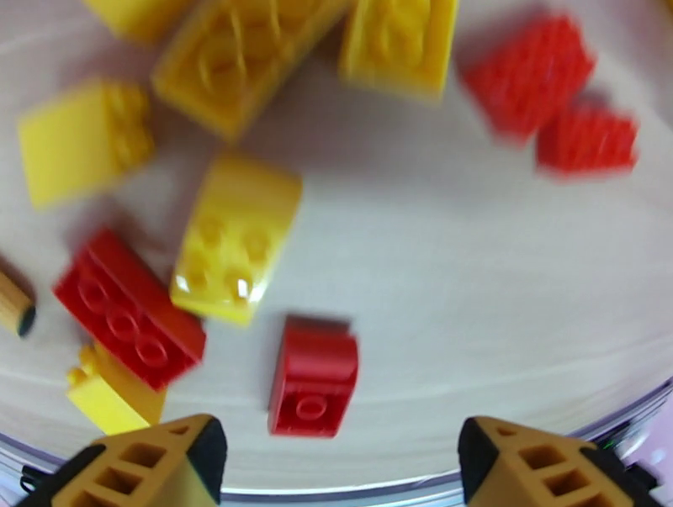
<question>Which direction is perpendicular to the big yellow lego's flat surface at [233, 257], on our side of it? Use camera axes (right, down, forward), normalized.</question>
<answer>(0.18, 0.35, -0.92)</answer>
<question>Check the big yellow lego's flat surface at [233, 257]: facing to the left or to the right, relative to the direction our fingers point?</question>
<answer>To the right</answer>
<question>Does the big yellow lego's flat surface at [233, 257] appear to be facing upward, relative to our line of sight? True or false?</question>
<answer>False</answer>
